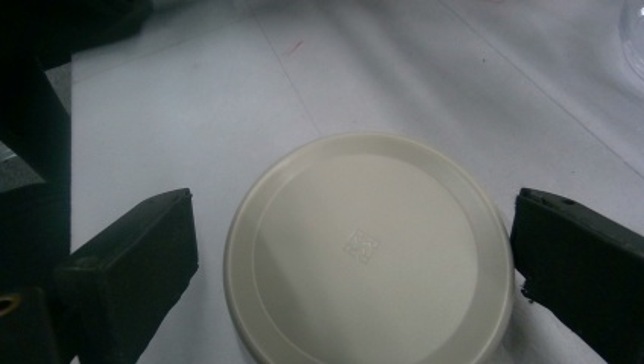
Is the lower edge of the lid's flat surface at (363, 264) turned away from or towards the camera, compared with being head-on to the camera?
Towards the camera.
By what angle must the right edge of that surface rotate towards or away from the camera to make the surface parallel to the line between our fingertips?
Turn it 6° away from the camera.
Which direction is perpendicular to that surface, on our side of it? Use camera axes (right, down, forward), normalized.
(-0.10, -0.50, -0.86)
